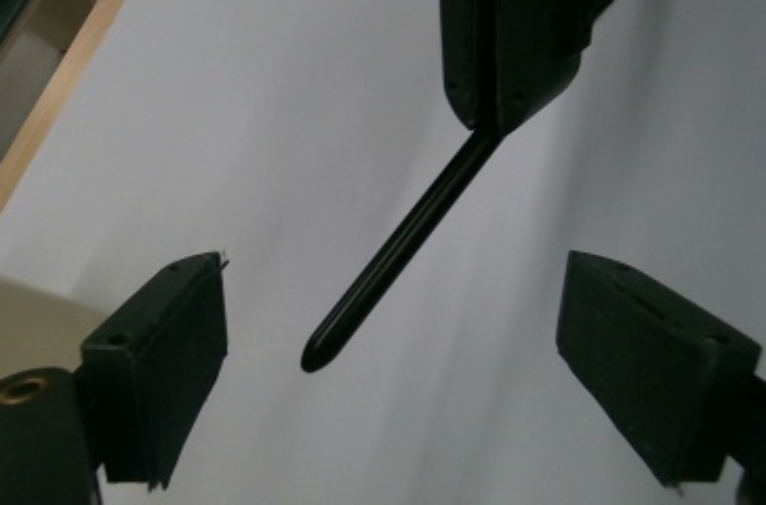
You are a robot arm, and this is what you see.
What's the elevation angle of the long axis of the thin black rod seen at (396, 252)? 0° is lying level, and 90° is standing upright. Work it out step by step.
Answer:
Ends: upper (492, 128); lower (305, 370)
Axis, lower to upper (right, down, forward): (0.59, -0.77, 0.24)
Up: (-0.32, -0.36, -0.88)
Result: 7 degrees
